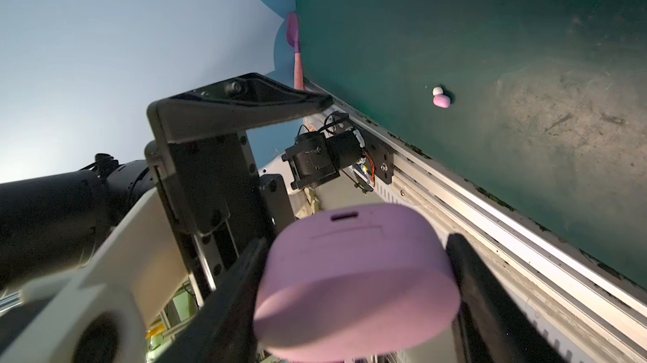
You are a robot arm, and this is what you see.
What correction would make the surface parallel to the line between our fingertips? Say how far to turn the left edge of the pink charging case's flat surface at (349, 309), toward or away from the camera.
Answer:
turn it away from the camera by 5°
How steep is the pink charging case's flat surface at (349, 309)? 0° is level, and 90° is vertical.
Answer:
62°
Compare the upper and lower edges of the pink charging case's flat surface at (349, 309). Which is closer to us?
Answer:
upper
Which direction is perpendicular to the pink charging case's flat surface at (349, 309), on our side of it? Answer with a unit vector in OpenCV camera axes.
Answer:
[0.02, 0.64, -0.76]
